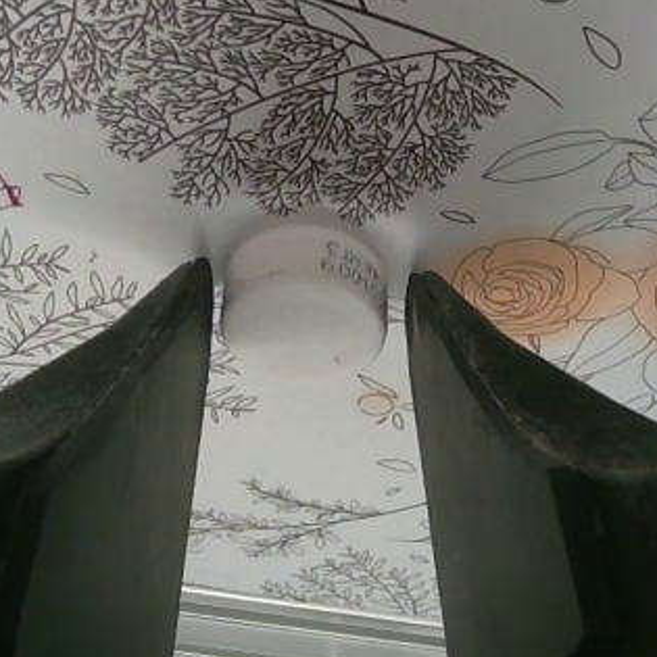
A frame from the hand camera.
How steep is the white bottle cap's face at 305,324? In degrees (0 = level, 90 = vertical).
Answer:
6°
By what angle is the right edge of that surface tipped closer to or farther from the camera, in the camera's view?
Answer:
Closer to the camera by 2°
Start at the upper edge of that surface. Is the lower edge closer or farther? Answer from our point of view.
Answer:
Farther
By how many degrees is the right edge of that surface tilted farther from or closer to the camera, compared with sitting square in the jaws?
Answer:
0°
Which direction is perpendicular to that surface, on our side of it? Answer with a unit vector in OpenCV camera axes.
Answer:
(0.00, 0.69, -0.72)
